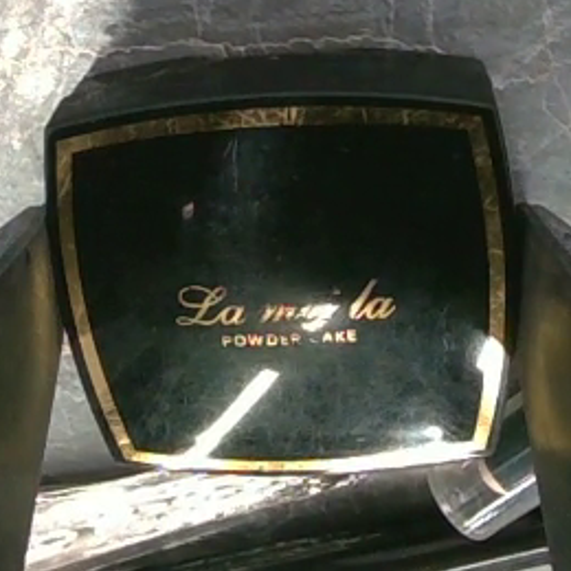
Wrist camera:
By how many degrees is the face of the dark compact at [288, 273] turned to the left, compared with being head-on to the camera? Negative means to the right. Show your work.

Normal (right, down, forward): [-0.04, 0.50, -0.86]
Result: 3

